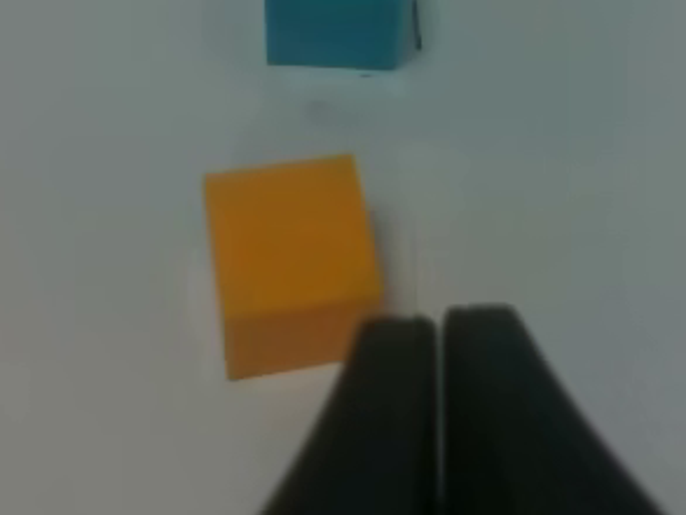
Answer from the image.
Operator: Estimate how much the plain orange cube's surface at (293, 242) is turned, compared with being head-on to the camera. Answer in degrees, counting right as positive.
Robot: 3
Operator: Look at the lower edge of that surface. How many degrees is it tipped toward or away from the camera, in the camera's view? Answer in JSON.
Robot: {"direction": "toward", "degrees": 27}
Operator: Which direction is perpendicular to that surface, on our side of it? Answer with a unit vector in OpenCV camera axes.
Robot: (0.08, -0.45, -0.89)
